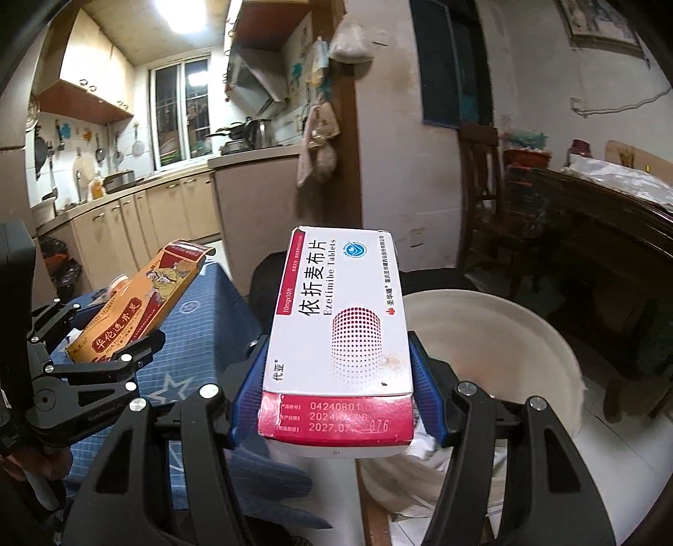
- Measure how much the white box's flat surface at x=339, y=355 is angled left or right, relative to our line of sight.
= Left by 1°
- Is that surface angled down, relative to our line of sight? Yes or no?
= No
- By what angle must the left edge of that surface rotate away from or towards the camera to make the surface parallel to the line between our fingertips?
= Turn it towards the camera by 1°
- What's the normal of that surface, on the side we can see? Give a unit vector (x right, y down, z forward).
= x=-0.02, y=-0.67, z=-0.74
